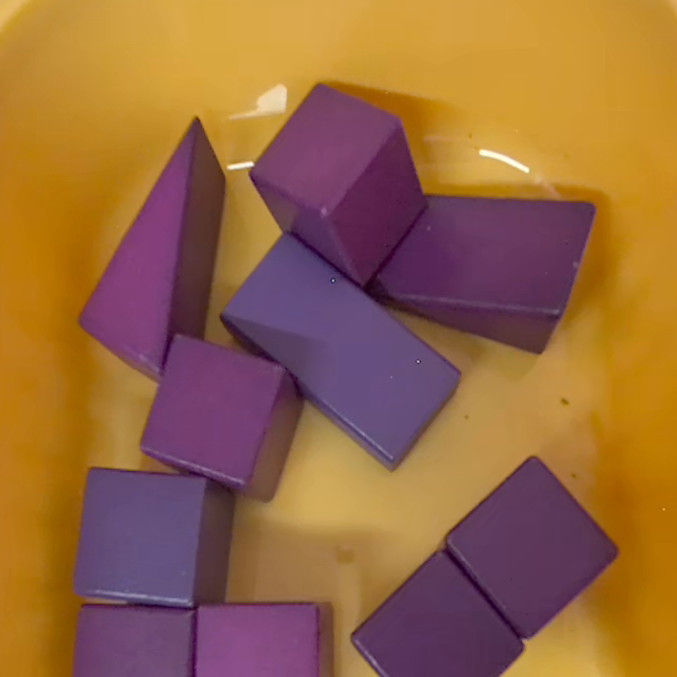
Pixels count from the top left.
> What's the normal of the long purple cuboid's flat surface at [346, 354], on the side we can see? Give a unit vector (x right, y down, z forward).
(-0.08, -0.33, -0.94)
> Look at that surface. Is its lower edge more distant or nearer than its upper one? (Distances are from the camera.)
Nearer
